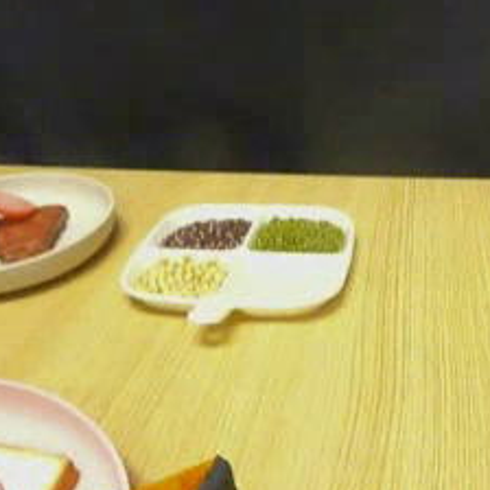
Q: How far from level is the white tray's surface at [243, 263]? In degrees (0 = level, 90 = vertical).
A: 3°
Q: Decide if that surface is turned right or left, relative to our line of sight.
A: Left
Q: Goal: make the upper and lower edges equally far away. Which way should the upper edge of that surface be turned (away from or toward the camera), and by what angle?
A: Turn it toward the camera by 60°
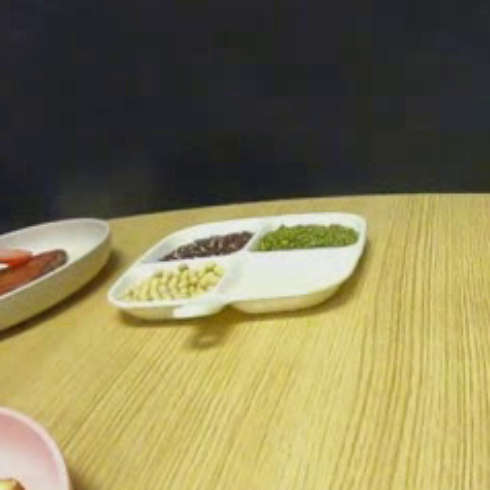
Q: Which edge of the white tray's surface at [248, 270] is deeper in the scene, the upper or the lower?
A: Upper
